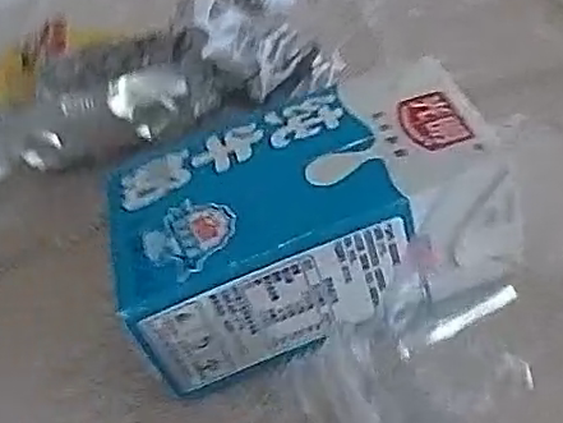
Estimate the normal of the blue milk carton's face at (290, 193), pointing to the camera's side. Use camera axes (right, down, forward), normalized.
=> x=-0.27, y=-0.70, z=-0.66
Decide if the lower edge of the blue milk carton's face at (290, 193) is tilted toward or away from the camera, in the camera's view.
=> toward
